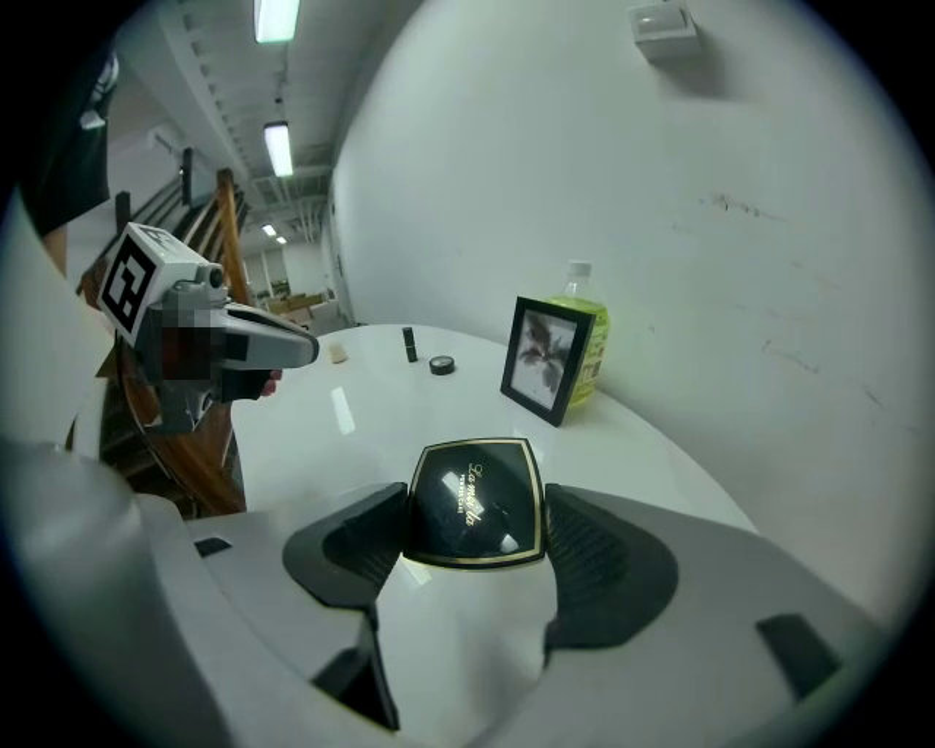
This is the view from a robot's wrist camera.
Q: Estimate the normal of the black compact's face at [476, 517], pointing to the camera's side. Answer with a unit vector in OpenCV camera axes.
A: [-0.14, -0.74, -0.66]
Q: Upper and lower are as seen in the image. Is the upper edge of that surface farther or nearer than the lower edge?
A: Farther
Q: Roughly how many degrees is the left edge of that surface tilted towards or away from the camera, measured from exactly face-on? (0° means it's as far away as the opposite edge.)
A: Away from the camera by 6°
